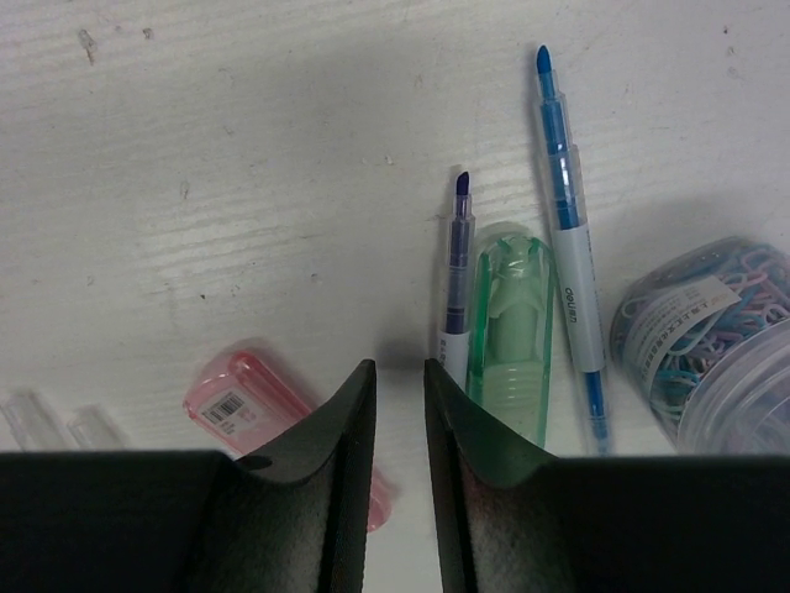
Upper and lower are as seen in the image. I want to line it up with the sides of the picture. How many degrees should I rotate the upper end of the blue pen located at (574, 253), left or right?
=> turn it right by 8°
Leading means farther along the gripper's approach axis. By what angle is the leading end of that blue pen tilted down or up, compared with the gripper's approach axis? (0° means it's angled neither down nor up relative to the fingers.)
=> up by 63°
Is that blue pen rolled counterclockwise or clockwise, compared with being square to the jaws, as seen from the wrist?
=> counterclockwise
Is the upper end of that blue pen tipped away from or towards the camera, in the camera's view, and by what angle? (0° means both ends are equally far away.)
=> towards the camera by 25°
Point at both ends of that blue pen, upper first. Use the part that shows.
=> (544, 45) and (601, 454)
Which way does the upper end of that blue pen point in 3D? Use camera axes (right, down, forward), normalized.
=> x=-0.27, y=-0.89, z=-0.37
